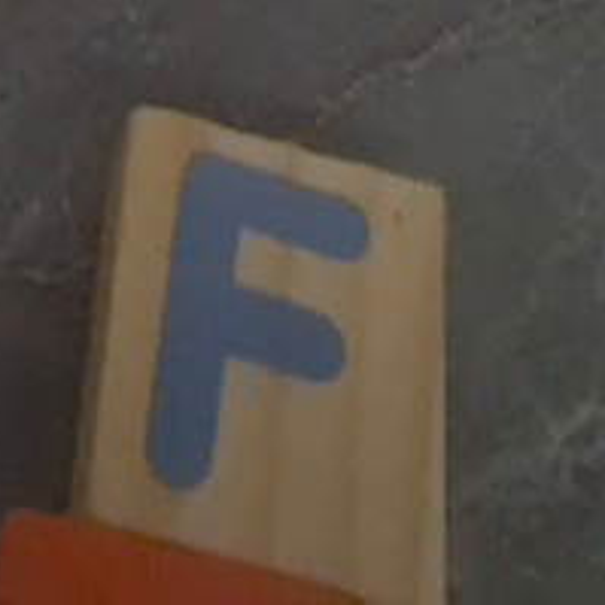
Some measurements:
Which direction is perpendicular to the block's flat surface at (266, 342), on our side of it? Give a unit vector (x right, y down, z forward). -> x=0.25, y=-0.35, z=-0.90
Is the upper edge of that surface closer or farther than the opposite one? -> Farther
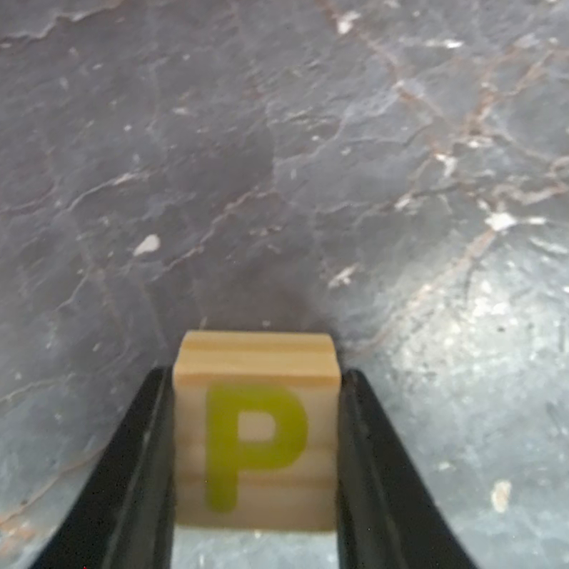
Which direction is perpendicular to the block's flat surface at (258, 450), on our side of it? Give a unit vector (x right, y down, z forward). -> x=0.04, y=0.33, z=-0.94
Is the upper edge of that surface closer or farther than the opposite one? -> Closer
